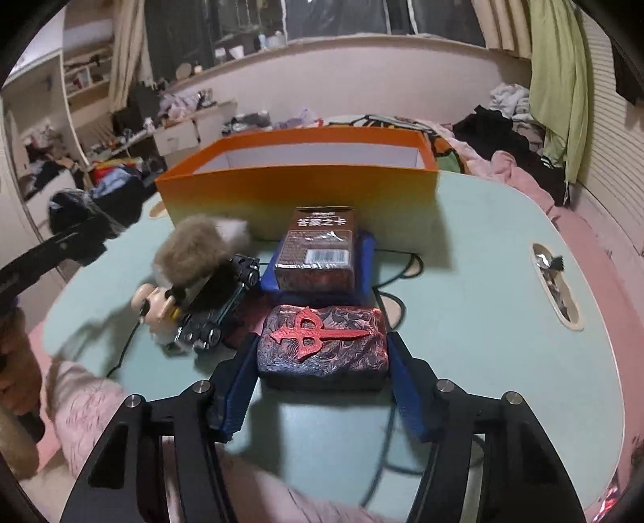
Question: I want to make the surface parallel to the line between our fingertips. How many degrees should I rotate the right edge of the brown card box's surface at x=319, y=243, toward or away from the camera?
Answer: Turn it 6° away from the camera

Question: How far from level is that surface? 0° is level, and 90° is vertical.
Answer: 1°

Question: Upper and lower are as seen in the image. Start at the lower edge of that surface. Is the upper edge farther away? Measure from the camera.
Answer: Yes

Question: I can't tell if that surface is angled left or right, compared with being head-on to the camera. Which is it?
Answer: Left

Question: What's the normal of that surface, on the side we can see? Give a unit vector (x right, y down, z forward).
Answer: [-0.10, -0.72, -0.68]

